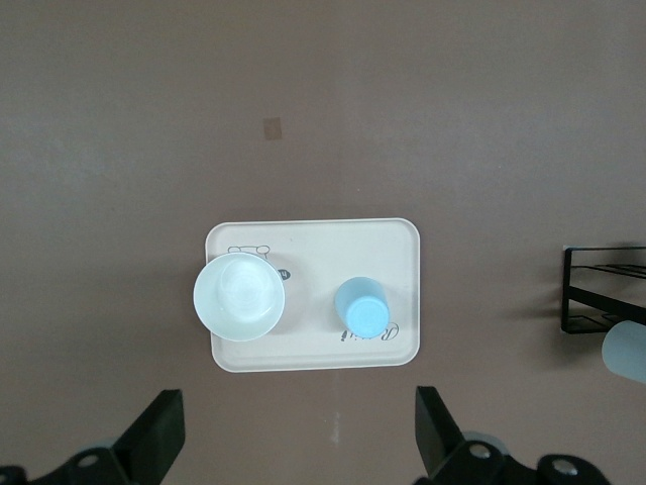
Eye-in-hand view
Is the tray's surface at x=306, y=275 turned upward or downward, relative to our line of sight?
down

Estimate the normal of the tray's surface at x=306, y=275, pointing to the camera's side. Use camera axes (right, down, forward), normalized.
(0.03, 0.10, -0.99)

